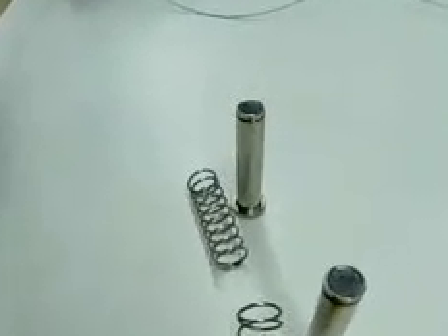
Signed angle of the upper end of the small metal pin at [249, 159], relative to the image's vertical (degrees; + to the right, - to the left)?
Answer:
0
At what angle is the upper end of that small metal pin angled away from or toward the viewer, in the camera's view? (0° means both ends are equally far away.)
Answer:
Toward by 44°
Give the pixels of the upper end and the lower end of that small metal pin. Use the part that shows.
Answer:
[249, 101] and [250, 217]
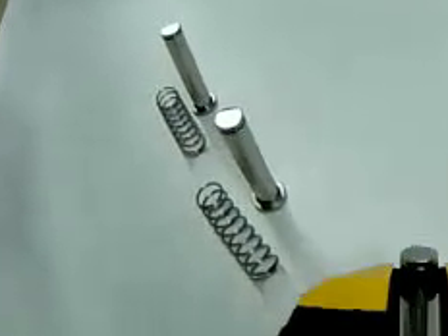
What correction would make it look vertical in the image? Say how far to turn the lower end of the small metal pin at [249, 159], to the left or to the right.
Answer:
Turn it left by 28°
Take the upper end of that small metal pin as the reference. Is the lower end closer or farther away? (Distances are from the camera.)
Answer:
Farther away
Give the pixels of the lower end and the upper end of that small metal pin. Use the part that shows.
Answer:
[277, 208] and [224, 109]
